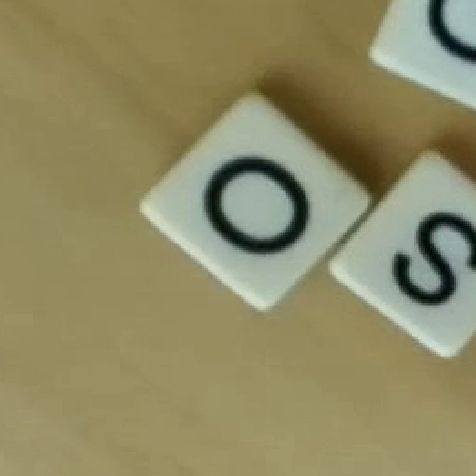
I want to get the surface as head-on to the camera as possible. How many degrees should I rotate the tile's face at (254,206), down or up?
Turn it up by 12°.

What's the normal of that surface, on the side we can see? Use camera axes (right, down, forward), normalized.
(-0.12, 0.24, -0.96)

